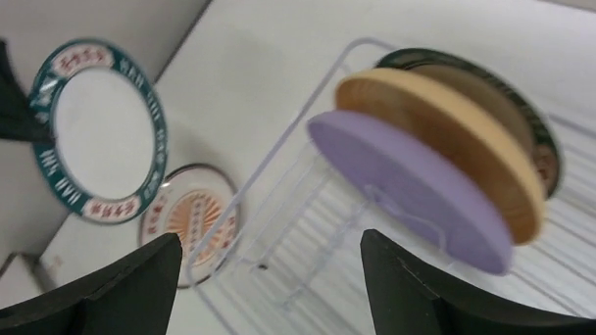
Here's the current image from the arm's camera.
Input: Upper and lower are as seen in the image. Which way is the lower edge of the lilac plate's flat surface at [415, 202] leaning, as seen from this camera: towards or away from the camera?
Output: away from the camera
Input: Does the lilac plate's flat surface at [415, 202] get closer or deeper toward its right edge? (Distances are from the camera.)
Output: closer
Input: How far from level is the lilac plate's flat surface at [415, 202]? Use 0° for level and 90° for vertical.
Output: 85 degrees
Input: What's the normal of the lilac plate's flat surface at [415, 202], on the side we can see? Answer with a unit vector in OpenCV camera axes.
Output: (-0.64, 0.77, -0.10)
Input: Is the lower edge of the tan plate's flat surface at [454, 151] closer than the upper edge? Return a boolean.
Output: false
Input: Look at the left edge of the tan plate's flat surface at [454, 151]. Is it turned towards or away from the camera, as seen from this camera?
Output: away from the camera
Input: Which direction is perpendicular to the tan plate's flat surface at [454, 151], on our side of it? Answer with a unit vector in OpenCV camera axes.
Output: (-0.69, 0.69, -0.21)
